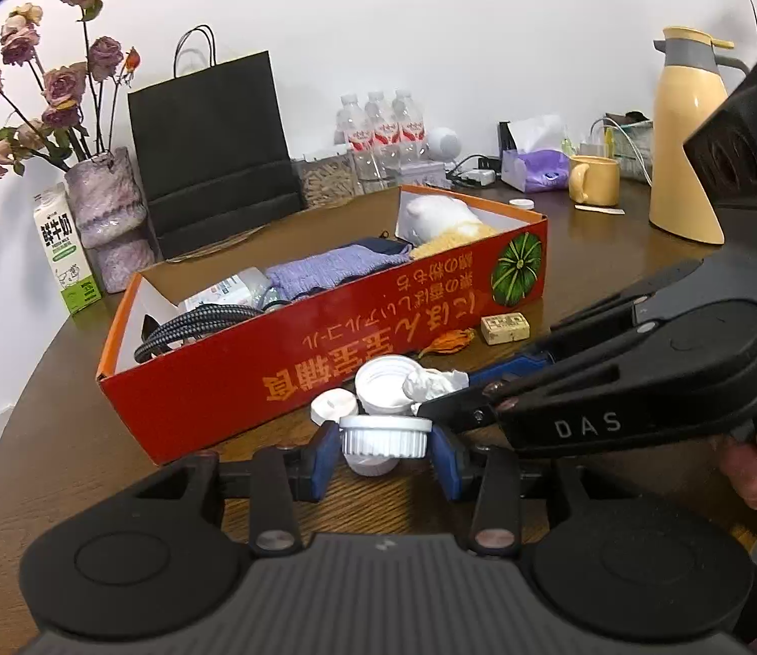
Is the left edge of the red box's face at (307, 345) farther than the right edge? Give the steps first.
Normal (right, down, forward): [0.48, 0.44, -0.76]
Result: no
